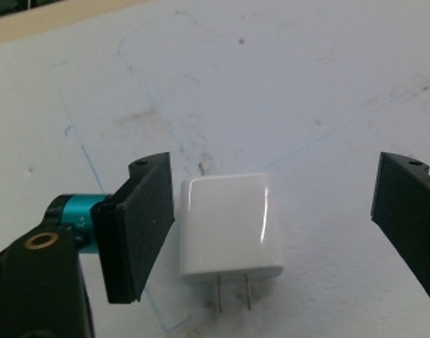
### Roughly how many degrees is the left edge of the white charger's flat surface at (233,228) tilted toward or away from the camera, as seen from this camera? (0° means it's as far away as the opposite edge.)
away by 1 deg

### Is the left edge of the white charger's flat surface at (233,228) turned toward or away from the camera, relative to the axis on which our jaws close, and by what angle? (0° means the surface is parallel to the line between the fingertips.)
toward by 2 deg

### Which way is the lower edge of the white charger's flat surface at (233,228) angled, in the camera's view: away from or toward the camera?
toward

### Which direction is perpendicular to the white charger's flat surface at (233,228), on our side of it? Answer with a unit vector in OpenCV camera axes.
[-0.06, -0.53, -0.85]

